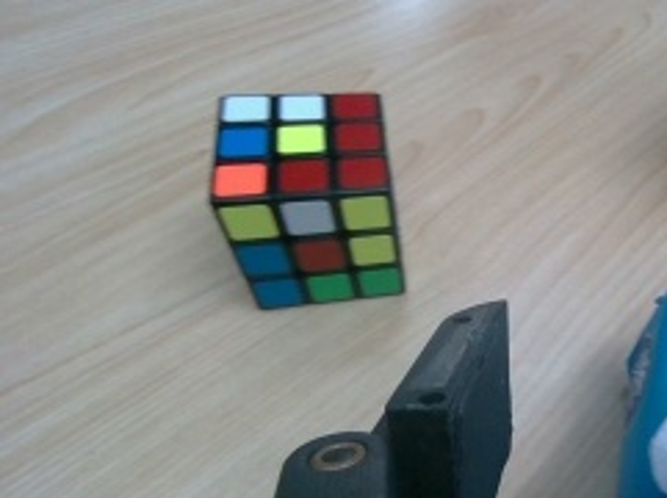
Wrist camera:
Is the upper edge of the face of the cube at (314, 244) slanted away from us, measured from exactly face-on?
Nope.

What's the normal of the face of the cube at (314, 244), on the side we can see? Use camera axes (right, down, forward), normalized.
x=0.01, y=0.72, z=-0.69

